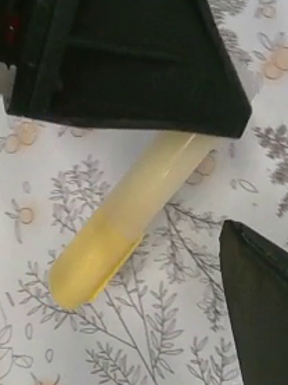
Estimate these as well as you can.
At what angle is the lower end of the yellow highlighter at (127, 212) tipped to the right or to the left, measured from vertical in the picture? 36° left.
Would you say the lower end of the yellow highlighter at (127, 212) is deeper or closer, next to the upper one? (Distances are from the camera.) Deeper.
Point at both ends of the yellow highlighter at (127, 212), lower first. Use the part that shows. (60, 305) and (194, 120)
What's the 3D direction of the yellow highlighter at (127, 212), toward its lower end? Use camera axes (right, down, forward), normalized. (-0.58, 0.80, 0.17)
